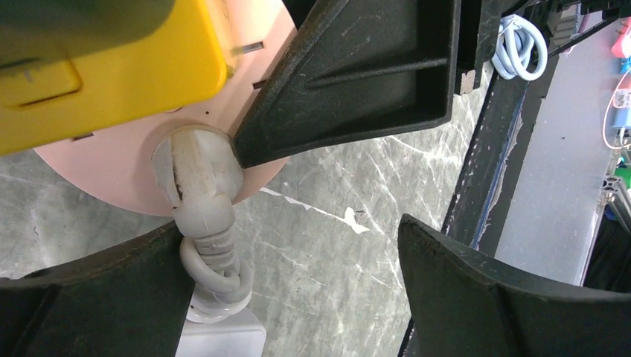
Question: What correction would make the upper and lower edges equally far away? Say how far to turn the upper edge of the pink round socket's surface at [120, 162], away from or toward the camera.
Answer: turn it 30 deg away from the camera

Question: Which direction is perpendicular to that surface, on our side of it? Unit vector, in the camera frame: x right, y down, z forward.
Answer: (0.30, 0.53, -0.79)

